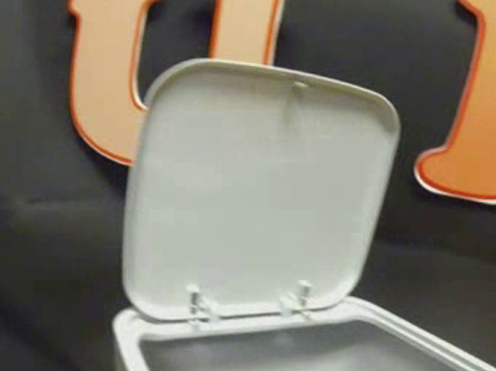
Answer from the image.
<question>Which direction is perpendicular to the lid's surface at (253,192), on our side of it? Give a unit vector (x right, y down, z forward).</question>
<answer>[0.40, 0.15, -0.91]</answer>
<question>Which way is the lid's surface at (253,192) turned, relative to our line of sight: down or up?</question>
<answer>Down.</answer>
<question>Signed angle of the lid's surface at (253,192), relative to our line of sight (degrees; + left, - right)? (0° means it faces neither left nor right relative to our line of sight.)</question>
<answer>-24</answer>
